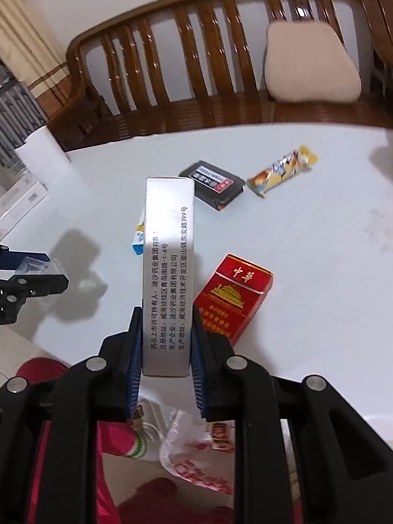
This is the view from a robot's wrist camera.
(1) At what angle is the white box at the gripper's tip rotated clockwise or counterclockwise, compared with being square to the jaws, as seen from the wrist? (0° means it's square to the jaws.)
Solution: clockwise by 2°
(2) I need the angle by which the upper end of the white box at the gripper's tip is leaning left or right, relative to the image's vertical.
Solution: right by 2°
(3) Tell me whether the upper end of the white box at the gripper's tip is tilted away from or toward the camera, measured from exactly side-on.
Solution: toward
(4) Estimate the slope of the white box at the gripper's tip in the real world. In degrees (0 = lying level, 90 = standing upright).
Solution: 36°
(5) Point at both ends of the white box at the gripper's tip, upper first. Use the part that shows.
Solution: (172, 177) and (166, 376)
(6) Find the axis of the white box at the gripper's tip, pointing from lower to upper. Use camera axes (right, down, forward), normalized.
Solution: x=0.04, y=-1.00, z=-0.08
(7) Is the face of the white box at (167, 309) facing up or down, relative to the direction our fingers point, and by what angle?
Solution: up by 13°
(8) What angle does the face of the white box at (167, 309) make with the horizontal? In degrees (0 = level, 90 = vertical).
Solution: 42°
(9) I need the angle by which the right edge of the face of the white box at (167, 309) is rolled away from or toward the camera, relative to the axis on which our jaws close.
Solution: toward by 1°
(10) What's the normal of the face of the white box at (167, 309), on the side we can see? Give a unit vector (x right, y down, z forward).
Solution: x=0.10, y=0.07, z=-0.99
